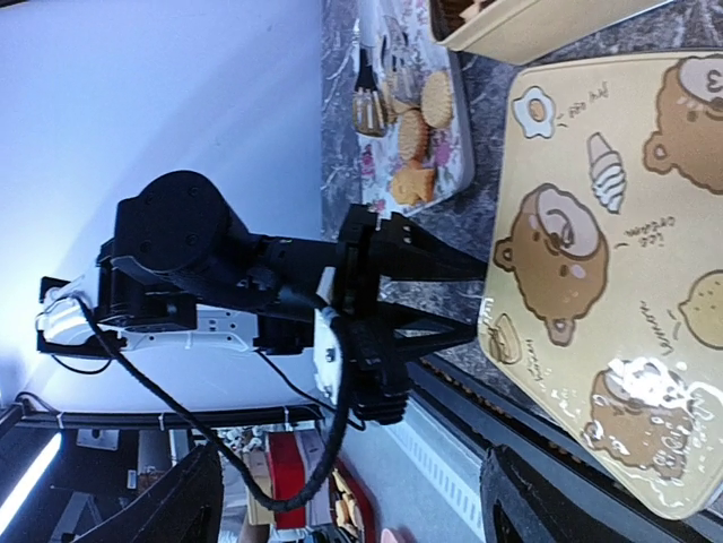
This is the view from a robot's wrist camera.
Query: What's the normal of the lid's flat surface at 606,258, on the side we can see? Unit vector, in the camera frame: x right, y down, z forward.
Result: x=-0.95, y=0.03, z=-0.30
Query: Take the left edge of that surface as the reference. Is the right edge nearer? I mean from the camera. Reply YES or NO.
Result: YES
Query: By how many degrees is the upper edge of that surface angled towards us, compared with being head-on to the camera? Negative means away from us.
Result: 1
